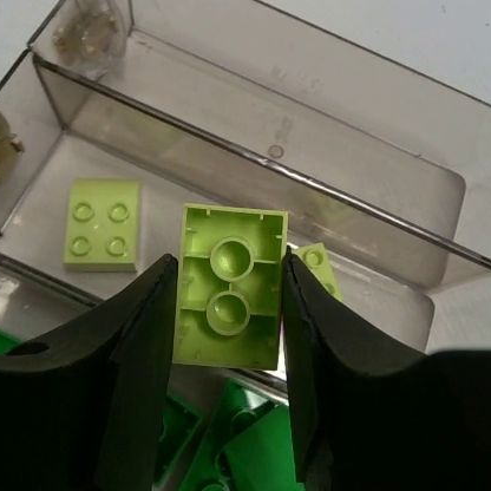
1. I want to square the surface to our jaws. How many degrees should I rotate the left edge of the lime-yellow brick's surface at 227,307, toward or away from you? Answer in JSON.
{"turn": "away", "degrees": 1}
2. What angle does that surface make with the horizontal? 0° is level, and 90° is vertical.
11°
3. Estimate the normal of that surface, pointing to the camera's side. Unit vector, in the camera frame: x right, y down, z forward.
x=0.01, y=-0.11, z=-0.99
